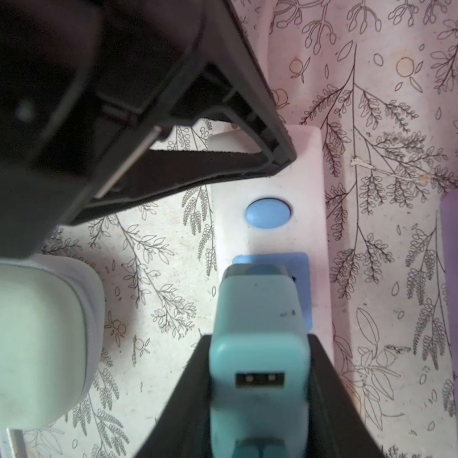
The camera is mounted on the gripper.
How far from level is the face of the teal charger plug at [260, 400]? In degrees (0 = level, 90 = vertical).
6°
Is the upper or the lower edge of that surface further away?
lower
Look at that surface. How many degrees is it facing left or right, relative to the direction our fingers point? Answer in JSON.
{"direction": "right", "degrees": 2}
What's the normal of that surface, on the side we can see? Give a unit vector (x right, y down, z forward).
[-0.06, 0.19, -0.98]
